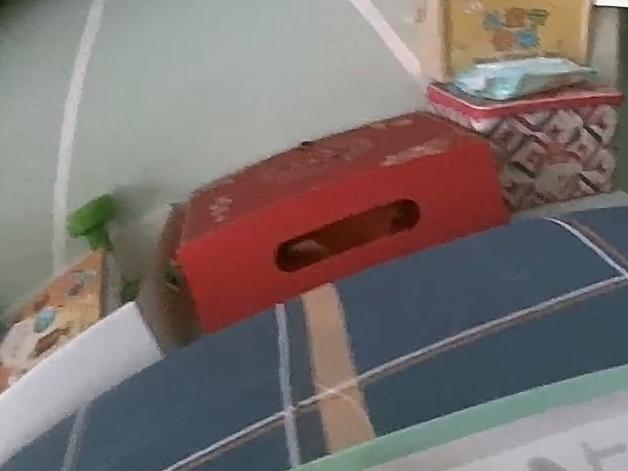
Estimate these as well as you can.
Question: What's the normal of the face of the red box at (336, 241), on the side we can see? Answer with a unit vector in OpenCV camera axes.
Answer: [0.04, -0.03, -1.00]

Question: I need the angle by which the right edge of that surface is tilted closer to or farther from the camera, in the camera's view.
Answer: 5 deg farther

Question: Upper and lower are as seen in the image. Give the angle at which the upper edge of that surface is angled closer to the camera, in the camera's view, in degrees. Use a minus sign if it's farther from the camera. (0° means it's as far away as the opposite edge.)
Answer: -1

